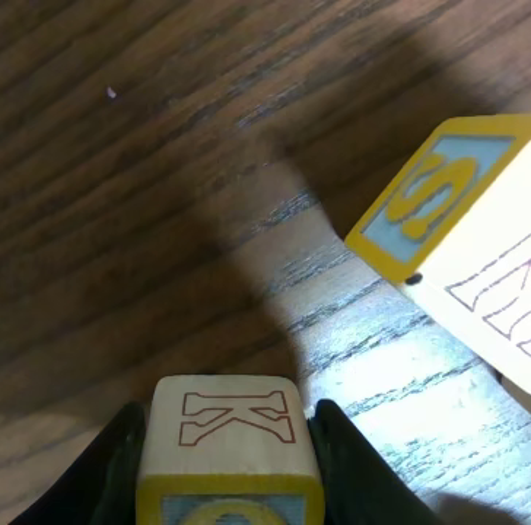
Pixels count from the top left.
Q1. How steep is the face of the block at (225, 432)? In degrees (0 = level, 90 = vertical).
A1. 88 degrees

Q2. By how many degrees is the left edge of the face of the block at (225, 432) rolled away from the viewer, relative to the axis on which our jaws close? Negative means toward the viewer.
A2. -1

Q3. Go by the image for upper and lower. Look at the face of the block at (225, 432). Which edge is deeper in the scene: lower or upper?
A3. the upper edge

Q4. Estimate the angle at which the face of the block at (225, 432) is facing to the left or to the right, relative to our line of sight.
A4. to the right by 2 degrees

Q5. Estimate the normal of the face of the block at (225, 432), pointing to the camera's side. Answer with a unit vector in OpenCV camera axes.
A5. [0.05, -0.95, -0.30]

